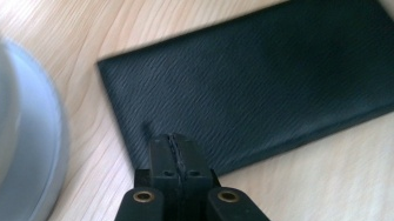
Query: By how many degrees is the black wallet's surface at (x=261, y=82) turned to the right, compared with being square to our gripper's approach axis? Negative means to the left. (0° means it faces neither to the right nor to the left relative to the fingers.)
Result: -3
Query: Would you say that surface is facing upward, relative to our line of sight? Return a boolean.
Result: true
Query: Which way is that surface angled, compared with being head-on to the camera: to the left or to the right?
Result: to the right
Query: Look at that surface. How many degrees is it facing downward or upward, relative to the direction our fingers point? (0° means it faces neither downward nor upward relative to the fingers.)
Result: 34° upward
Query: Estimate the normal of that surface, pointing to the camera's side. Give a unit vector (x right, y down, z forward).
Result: (0.14, -0.40, -0.91)
